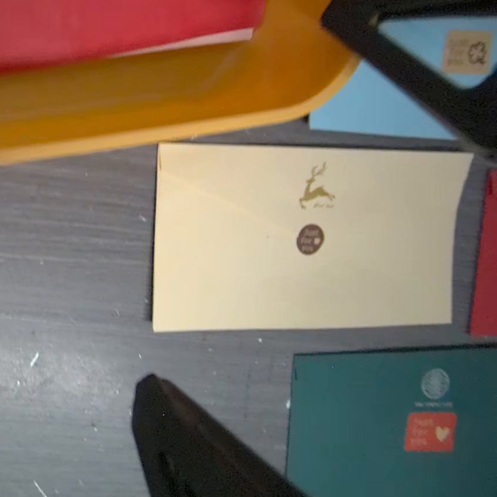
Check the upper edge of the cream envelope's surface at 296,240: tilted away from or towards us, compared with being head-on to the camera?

towards us

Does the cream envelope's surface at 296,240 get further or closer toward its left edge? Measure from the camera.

closer

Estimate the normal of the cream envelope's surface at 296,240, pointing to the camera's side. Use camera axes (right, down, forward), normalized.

(0.68, 0.18, -0.71)

